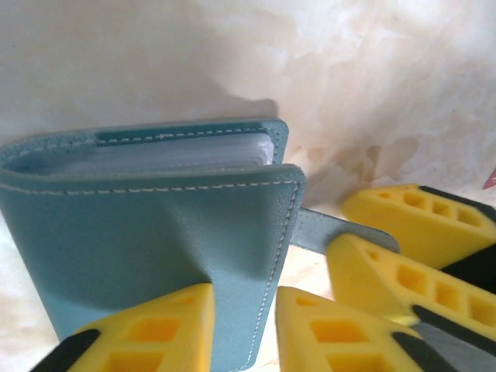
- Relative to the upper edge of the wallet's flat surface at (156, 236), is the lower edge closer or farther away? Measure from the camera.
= farther away
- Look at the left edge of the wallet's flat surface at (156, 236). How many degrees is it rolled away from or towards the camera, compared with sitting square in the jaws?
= towards by 13 deg
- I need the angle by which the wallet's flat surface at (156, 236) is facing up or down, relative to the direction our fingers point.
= down by 10 deg
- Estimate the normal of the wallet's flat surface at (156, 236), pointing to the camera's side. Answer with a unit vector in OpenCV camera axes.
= [0.23, 0.57, -0.79]
